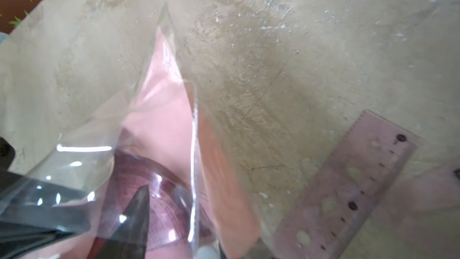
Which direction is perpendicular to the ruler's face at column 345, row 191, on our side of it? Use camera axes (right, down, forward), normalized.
(-0.16, -0.16, -0.97)

